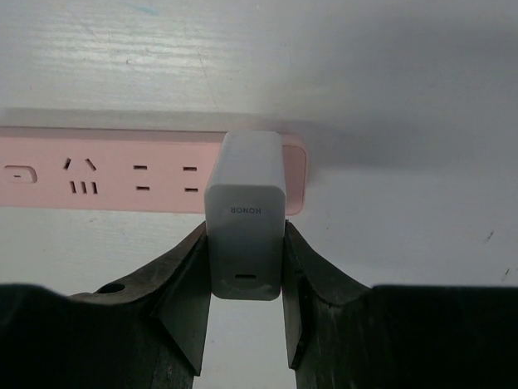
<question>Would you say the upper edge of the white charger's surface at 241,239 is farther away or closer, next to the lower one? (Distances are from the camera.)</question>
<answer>Closer</answer>
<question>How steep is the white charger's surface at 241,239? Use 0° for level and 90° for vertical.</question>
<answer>1°</answer>
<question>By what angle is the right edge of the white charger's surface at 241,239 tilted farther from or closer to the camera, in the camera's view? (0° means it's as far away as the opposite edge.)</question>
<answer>4° closer</answer>
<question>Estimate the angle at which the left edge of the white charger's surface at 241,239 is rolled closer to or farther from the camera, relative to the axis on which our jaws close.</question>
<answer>0°</answer>
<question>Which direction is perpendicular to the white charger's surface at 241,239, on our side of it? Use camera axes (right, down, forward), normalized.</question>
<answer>x=-0.02, y=0.38, z=-0.92</answer>
